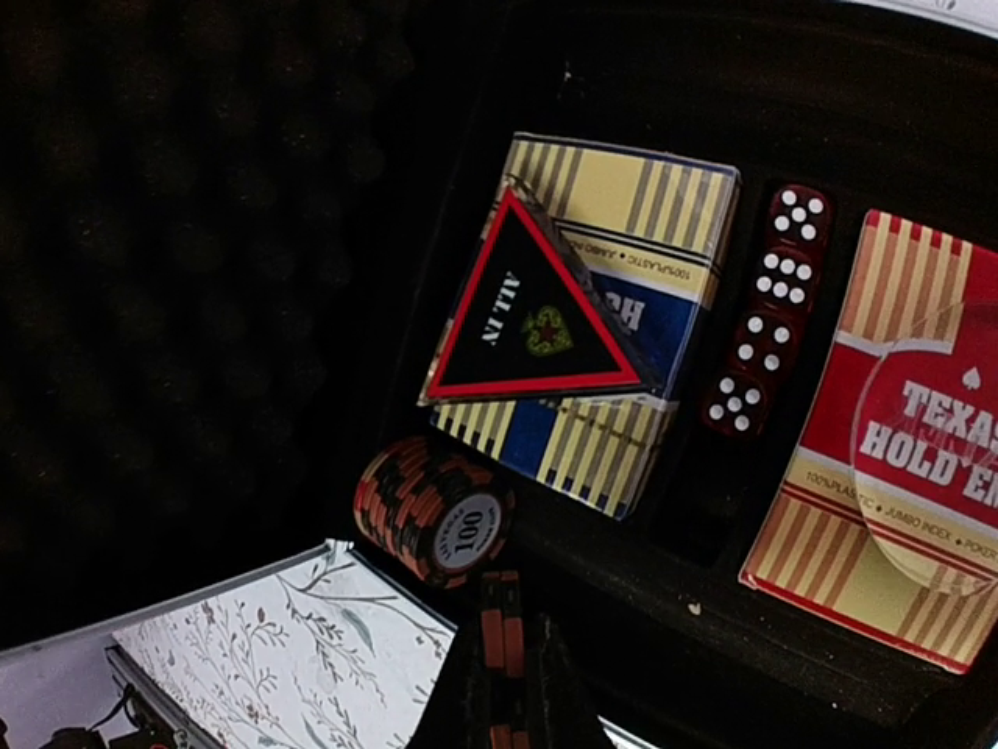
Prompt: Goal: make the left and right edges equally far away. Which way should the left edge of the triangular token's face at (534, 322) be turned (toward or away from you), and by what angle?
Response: turn it 29 degrees toward me

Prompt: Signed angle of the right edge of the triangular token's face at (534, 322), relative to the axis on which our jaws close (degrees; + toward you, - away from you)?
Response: 32

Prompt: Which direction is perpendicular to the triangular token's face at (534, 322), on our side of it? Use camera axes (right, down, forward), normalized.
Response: (-0.54, -0.02, -0.84)

